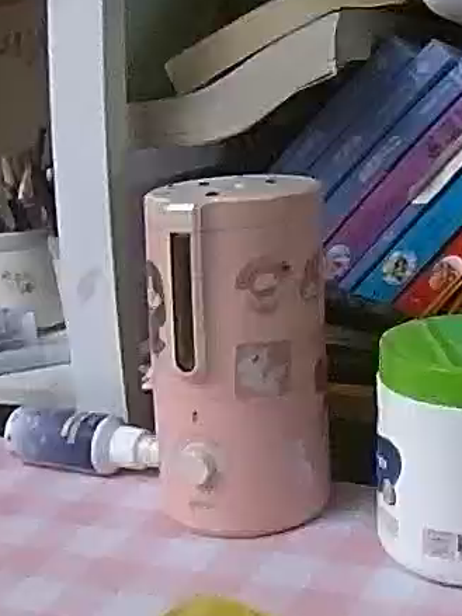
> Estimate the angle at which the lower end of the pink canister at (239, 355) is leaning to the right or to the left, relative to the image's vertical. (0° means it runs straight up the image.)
To the right by 2°.
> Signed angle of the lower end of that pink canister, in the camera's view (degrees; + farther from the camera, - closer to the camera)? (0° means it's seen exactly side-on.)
17
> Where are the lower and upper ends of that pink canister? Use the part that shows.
(250, 536) and (235, 175)
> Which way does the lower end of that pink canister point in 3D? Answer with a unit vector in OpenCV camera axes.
[0.05, 0.97, 0.24]
